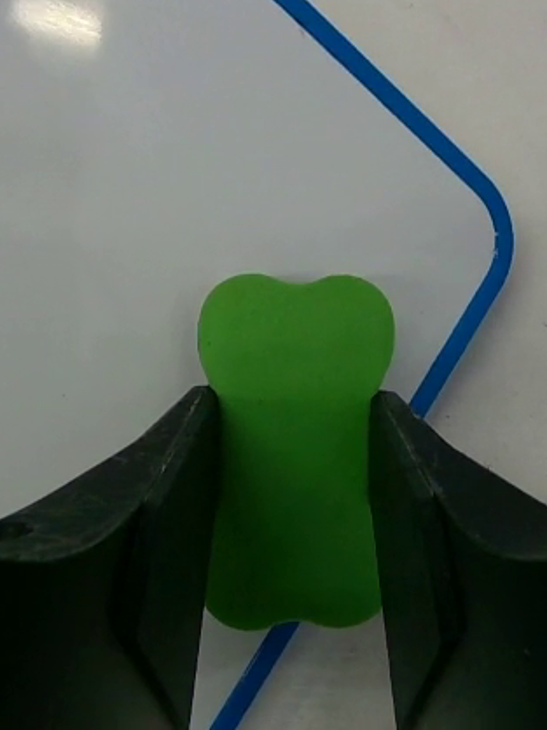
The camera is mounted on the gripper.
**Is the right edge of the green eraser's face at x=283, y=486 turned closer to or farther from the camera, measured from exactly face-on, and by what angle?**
0 degrees

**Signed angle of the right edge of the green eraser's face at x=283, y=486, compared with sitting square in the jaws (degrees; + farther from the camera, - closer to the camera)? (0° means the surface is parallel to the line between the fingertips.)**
0

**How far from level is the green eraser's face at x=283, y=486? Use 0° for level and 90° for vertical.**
25 degrees

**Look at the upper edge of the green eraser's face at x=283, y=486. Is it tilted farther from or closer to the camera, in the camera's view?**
closer

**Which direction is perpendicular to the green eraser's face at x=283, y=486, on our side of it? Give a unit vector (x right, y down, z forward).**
(-0.02, 0.09, -1.00)

